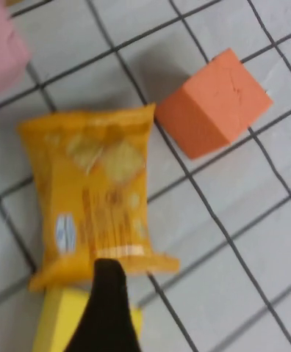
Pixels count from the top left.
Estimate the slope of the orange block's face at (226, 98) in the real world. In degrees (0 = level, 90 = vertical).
4°

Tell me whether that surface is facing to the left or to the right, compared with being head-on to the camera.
To the right

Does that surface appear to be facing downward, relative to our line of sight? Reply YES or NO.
NO

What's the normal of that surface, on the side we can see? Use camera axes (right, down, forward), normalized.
[0.34, -0.23, -0.91]

